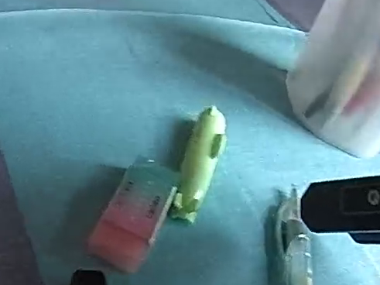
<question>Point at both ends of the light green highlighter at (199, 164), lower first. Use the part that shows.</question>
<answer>(181, 221) and (216, 107)</answer>
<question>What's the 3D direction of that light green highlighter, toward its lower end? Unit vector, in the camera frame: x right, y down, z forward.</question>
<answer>x=-0.23, y=0.66, z=-0.71</answer>
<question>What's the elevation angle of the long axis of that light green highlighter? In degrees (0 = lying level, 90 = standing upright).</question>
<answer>6 deg.</answer>
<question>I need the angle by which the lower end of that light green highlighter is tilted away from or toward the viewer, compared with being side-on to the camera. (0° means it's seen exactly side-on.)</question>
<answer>Toward the viewer by 44 deg.</answer>
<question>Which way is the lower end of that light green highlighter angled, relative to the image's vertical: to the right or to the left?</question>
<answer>To the left.</answer>
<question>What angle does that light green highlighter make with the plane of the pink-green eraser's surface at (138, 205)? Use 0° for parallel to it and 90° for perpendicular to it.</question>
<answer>6 deg.</answer>
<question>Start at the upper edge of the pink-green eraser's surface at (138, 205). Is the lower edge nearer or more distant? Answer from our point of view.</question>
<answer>Nearer.</answer>
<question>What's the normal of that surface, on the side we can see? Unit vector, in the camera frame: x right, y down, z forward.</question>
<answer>x=0.30, y=-0.72, z=-0.63</answer>
